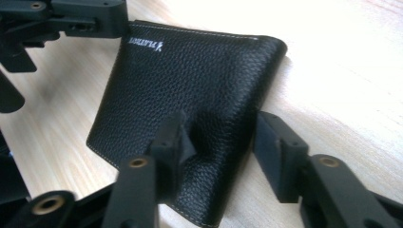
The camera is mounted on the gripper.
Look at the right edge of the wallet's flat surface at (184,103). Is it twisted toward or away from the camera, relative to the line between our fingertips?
toward
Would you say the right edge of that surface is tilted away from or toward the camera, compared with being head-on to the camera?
toward
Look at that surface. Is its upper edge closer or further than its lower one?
further
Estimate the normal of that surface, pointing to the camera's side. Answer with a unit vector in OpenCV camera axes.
x=-0.44, y=-0.12, z=-0.89
